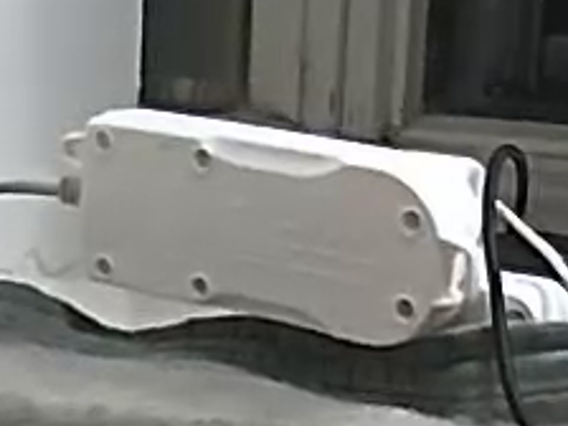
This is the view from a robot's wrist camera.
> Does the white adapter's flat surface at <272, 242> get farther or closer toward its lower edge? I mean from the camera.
farther
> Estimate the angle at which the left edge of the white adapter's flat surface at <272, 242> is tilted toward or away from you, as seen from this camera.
away by 34°
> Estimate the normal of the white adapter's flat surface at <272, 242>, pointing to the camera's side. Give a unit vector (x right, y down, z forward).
x=-0.55, y=0.18, z=-0.82
